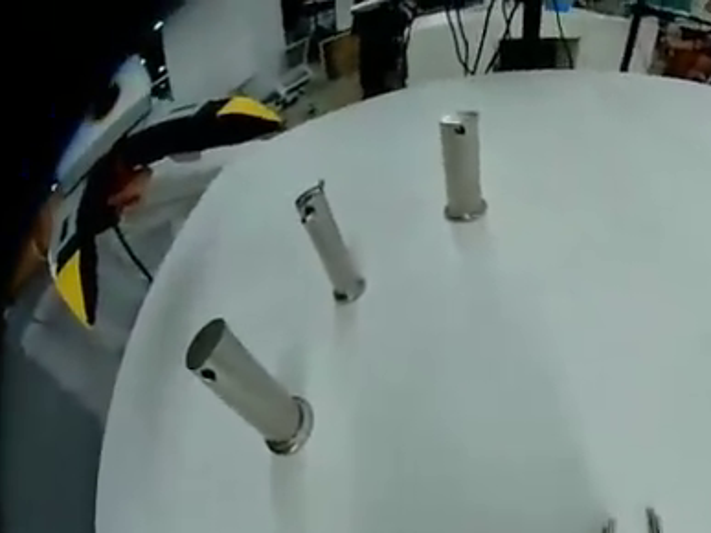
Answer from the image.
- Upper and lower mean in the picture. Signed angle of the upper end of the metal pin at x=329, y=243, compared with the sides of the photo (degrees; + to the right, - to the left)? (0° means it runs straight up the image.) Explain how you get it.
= Ends: upper x=305, y=189; lower x=356, y=298
Result: -25
